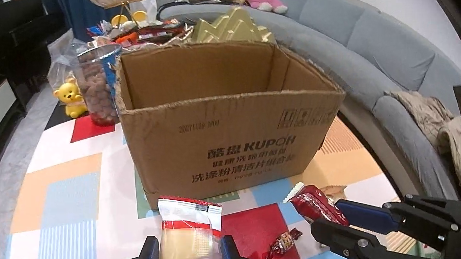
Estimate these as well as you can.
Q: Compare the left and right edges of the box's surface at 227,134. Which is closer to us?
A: The left edge.
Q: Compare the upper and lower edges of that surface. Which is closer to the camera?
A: The upper edge.
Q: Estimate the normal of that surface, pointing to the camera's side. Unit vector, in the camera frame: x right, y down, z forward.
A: (0.37, 0.64, -0.67)
